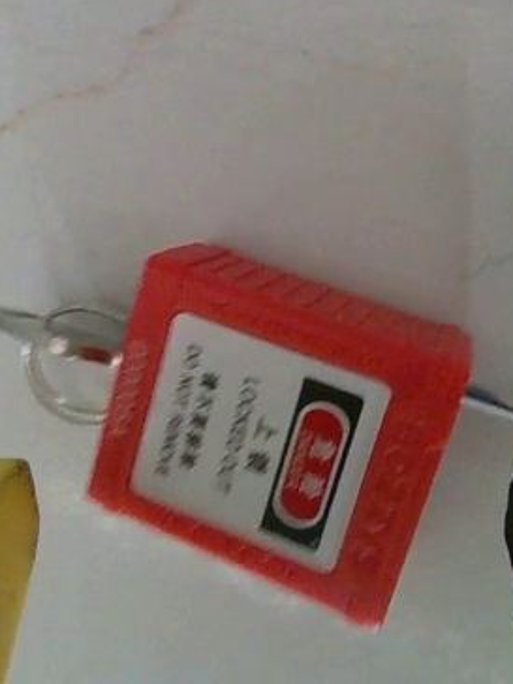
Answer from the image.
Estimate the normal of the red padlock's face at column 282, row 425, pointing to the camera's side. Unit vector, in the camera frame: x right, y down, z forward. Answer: (-0.29, 0.22, -0.93)
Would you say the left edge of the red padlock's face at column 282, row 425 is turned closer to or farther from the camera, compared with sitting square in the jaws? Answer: Farther.
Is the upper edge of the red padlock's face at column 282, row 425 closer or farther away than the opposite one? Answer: Closer.
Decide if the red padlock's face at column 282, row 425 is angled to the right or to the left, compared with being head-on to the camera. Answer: Left.
